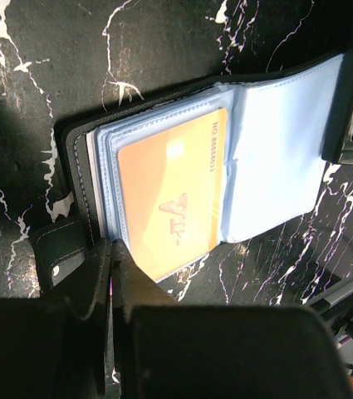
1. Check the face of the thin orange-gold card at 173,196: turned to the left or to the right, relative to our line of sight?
right
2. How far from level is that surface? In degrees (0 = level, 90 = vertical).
2°
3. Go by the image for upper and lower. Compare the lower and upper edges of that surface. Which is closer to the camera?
upper
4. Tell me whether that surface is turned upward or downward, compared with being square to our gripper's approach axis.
up
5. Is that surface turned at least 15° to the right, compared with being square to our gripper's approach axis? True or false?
true
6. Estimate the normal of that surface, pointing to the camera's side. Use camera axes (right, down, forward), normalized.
(0.60, 0.44, -0.66)
